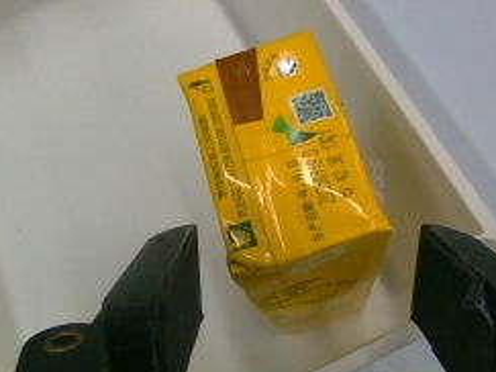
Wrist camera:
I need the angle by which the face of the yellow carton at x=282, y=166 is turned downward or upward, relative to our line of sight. 26° up
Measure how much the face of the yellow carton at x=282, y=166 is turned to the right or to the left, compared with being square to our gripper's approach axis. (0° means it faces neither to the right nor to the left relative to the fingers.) 9° left
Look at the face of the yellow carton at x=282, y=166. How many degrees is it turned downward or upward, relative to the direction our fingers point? 34° up
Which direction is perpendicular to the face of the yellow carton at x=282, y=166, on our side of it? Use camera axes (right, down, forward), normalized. x=-0.20, y=-0.40, z=-0.89
